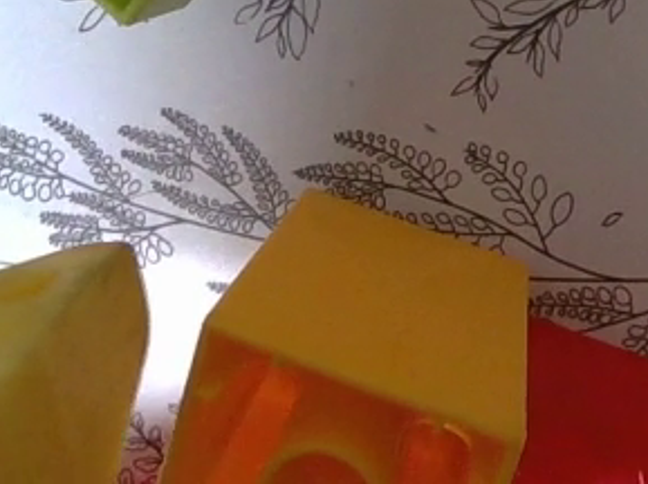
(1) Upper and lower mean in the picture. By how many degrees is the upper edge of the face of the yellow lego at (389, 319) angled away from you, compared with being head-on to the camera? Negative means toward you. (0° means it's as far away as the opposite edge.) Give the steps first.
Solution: Normal (right, down, forward): x=0.24, y=-0.90, z=-0.37
Result: 64
